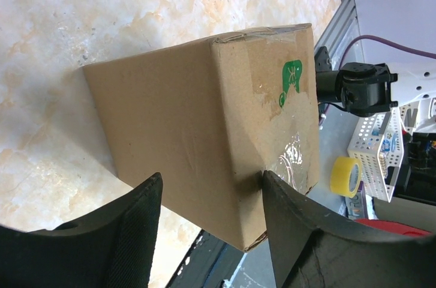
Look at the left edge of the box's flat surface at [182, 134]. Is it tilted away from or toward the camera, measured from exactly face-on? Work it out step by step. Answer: Normal (right, down, forward): [-0.71, 0.33, -0.62]
Result: away
